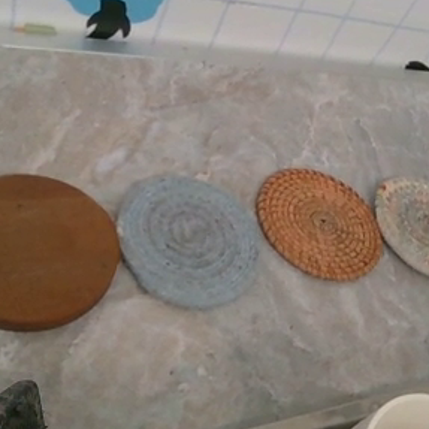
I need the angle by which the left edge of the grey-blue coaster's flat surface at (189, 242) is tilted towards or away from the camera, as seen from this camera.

20 deg towards

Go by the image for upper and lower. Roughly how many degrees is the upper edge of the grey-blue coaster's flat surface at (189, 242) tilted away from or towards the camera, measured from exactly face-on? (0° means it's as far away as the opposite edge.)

36 deg away

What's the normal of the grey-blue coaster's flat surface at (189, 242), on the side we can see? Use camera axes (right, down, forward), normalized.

(0.31, -0.60, -0.74)

